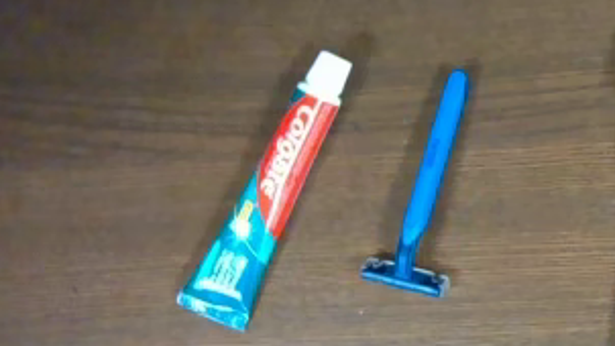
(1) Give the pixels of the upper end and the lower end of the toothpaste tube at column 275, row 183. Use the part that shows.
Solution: column 338, row 57 and column 207, row 320
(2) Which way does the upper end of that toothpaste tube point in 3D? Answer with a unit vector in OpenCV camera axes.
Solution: [0.41, -0.90, -0.14]
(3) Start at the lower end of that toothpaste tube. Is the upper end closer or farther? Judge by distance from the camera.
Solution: closer
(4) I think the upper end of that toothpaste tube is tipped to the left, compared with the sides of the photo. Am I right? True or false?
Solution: false
